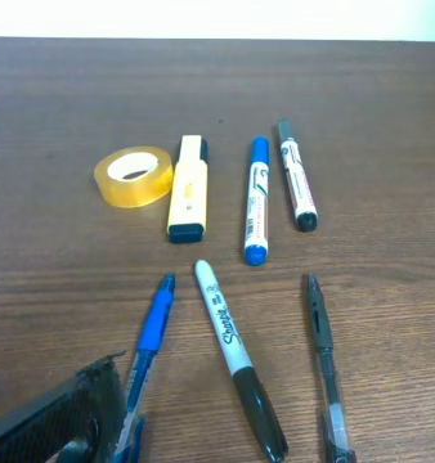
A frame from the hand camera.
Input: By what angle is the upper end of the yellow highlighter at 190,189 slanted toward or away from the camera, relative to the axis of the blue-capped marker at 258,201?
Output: Away from the camera by 1 deg.
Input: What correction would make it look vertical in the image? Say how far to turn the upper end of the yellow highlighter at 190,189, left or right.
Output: Turn it left by 6 deg.
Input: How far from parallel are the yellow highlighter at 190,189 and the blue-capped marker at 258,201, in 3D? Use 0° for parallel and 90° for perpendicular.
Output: 4 deg.
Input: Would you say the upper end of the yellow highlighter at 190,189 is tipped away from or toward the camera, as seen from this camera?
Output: Away from the camera.
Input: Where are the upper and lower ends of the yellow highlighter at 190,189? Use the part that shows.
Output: 196,135 and 184,243
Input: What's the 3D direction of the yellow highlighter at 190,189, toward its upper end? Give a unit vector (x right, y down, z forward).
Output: x=0.02, y=-0.72, z=0.69
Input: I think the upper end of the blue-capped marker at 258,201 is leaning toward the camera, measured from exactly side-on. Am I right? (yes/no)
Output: No.
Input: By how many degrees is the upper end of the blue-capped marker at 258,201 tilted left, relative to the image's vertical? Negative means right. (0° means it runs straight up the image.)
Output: -2
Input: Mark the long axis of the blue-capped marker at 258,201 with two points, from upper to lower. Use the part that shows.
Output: 260,136 and 255,265
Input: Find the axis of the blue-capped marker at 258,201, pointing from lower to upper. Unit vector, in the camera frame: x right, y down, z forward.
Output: x=0.09, y=-0.72, z=0.69
